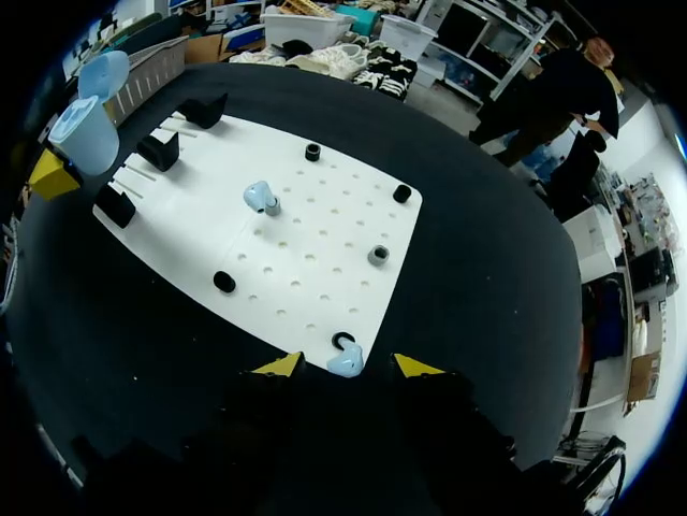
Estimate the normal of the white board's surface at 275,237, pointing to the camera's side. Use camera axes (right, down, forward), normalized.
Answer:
x=0.20, y=-0.34, z=-0.92
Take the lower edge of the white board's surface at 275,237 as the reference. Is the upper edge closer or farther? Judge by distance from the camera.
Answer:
Farther.
